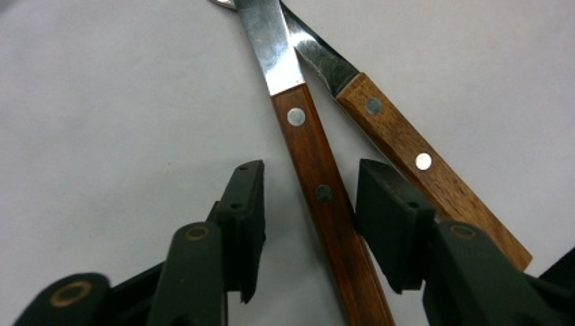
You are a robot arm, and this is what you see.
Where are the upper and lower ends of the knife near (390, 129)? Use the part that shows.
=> (277, 11) and (522, 269)
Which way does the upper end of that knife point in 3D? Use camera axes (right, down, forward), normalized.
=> (-0.70, -0.71, -0.07)
